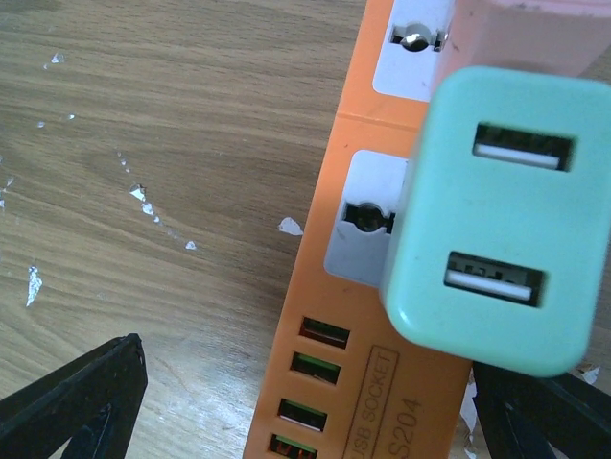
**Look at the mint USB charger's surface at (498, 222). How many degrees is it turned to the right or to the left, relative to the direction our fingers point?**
13 degrees left

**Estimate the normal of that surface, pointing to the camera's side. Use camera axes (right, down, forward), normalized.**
[-0.20, -0.10, -0.98]

